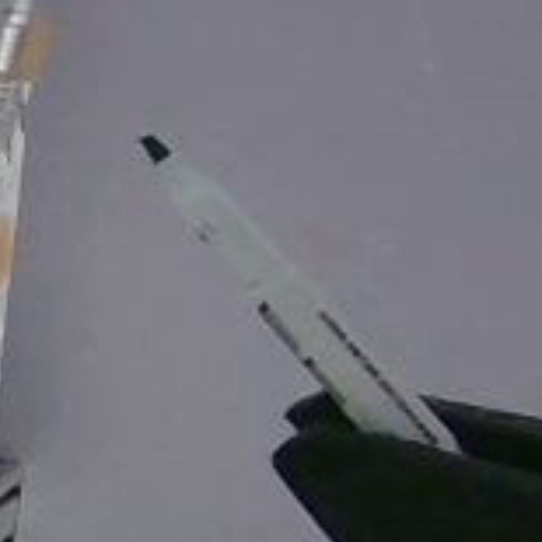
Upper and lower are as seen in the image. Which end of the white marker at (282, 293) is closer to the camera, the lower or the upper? Upper.
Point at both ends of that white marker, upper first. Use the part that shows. (147, 136) and (429, 464)
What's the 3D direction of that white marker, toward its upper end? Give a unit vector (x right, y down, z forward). x=-0.56, y=-0.80, z=-0.22
